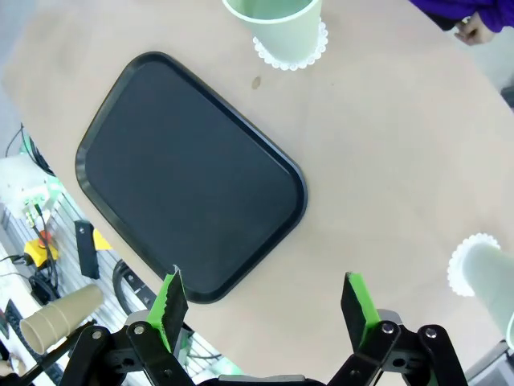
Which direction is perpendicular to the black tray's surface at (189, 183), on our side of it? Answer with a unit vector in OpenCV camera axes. [-0.22, 0.15, -0.96]
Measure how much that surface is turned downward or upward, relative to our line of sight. downward by 8°
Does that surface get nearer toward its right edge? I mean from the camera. yes
